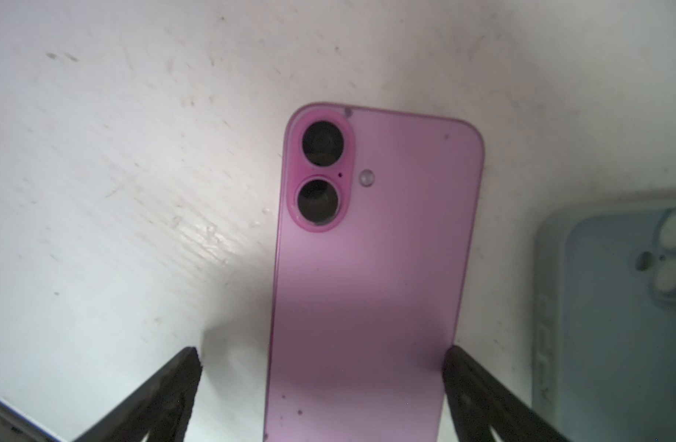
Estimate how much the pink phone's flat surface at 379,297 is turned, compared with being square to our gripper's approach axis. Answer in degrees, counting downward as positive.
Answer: -18
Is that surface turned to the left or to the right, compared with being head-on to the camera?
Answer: To the right.
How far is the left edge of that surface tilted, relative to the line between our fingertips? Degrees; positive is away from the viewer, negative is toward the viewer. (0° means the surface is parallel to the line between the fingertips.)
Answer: -2
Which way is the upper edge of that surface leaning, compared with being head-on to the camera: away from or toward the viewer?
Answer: Toward the viewer.
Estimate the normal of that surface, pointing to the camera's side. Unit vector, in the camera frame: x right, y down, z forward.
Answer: x=0.12, y=0.17, z=-0.98
